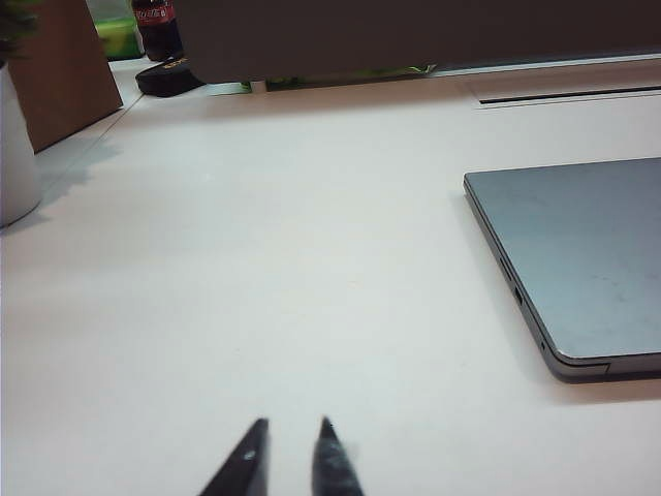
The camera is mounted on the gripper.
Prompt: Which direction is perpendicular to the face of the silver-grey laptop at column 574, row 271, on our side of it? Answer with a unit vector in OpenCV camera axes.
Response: x=-0.10, y=-0.81, z=-0.57

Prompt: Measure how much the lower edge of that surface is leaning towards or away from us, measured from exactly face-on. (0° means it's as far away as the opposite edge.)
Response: towards by 53°

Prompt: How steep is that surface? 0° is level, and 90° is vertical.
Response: 1°

